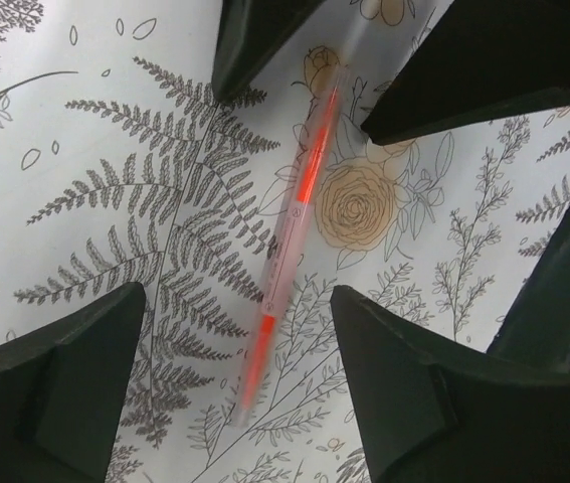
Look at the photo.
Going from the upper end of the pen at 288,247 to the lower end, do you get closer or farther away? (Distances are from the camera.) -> farther away
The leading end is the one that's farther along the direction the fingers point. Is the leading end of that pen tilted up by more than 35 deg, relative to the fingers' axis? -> yes
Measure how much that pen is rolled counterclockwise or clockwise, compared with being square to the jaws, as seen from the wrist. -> 19 deg clockwise
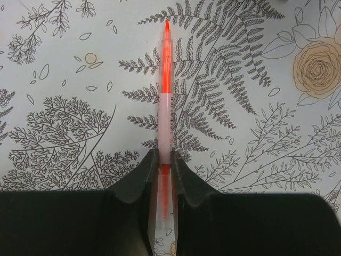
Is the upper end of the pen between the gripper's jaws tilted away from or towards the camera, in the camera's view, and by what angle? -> 10 deg towards the camera
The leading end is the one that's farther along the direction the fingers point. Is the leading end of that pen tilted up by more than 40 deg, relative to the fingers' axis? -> yes
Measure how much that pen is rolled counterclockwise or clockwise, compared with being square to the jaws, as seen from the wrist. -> 1 deg clockwise
